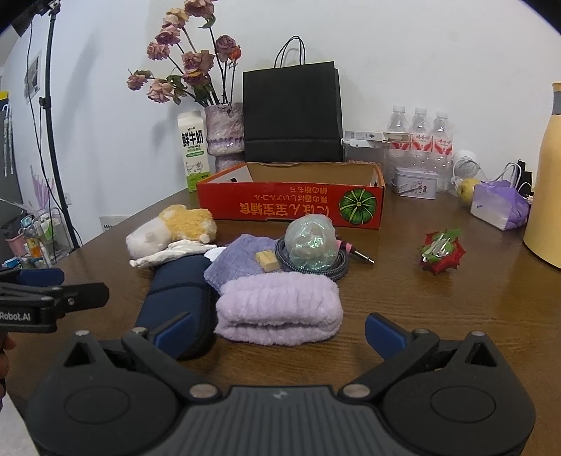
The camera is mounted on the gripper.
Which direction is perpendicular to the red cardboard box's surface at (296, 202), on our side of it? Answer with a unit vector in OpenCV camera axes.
[-0.28, 0.42, -0.86]
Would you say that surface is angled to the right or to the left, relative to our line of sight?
Left
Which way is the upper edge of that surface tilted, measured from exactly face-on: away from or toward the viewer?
Toward
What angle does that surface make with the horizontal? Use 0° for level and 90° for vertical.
88°
